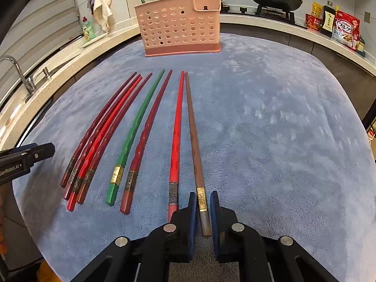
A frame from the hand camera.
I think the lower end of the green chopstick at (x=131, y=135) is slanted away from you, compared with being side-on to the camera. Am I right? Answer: no
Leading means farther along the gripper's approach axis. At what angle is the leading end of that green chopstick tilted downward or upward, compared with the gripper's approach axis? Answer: upward by 42 degrees
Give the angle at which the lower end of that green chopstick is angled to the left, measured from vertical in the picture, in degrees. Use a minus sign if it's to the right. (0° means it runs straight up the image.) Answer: 22
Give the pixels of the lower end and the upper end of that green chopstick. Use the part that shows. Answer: (x=109, y=205) and (x=163, y=69)
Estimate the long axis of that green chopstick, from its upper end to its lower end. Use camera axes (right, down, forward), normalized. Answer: x=-0.10, y=0.77, z=-0.62
